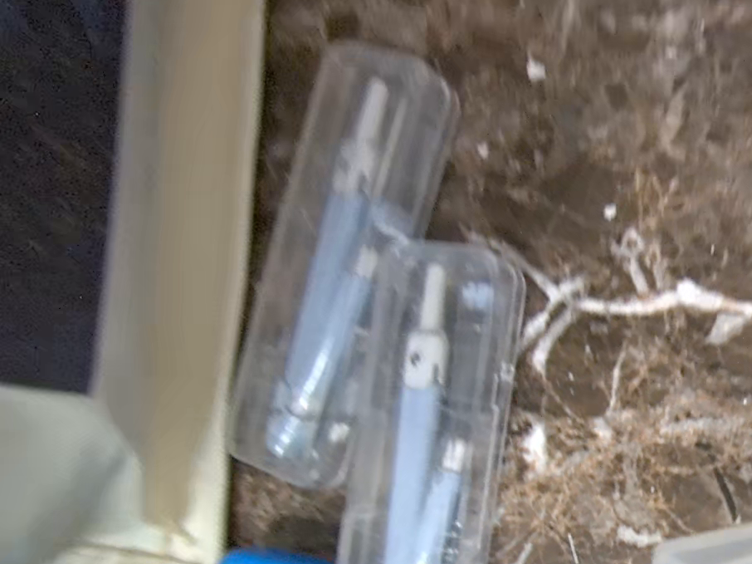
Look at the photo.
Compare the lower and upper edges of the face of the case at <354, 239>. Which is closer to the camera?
the lower edge
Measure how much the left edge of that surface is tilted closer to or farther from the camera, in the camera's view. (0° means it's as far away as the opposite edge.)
farther from the camera by 42 deg
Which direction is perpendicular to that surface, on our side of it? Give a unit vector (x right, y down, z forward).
x=-0.64, y=-0.24, z=-0.73
